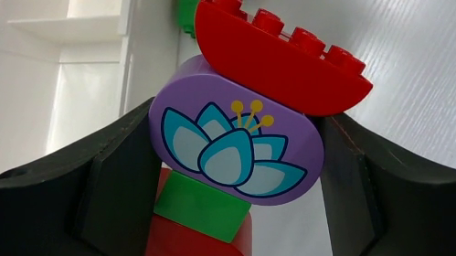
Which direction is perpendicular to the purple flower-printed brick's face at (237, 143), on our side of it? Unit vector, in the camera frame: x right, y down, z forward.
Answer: x=-0.08, y=0.44, z=-0.89
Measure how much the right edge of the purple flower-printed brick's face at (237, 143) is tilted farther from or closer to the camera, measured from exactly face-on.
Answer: 4 degrees closer.
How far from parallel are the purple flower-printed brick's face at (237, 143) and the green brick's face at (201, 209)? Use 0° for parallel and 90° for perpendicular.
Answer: 8 degrees.
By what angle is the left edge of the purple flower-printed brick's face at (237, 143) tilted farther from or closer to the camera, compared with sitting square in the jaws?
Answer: 1 degree farther.
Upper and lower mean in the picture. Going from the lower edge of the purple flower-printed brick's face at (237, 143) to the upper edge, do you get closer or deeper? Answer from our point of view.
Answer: Closer.
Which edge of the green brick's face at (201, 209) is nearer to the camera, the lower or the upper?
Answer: Upper.
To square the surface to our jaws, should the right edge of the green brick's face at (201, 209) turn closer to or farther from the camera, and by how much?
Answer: Turn it 1 degree farther from the camera.
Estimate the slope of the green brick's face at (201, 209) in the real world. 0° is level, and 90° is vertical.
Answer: 24 degrees.
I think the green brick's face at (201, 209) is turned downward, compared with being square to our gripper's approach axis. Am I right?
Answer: No.
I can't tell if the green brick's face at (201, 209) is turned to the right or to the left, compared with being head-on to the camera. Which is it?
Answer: Left.
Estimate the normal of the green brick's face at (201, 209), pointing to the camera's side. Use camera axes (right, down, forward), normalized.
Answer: x=-0.09, y=0.32, z=-0.95
